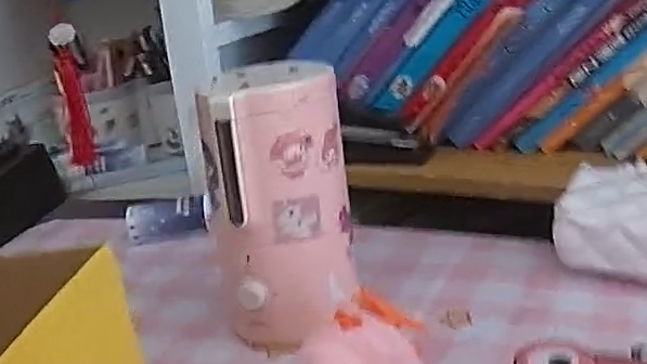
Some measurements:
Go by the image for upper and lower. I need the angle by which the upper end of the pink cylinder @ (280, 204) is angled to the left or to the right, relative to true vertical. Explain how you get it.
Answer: Ends: upper (266, 63); lower (297, 346)
Axis, lower to upper (right, down, forward): [-0.09, -0.95, -0.31]
Up: [-0.11, -0.94, -0.32]
Result: 2° right
